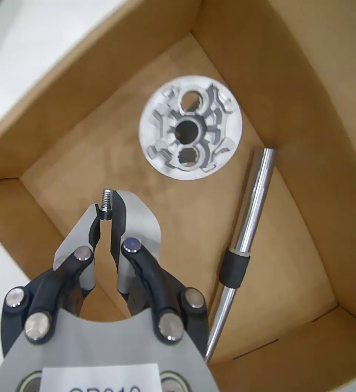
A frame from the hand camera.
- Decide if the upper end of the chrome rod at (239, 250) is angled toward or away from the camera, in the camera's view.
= Toward
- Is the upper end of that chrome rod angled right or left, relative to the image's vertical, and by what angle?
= 16 degrees right
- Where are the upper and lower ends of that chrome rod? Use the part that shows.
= (266, 147) and (204, 361)
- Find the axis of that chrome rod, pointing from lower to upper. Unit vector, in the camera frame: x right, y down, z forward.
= (0.19, -0.97, -0.14)
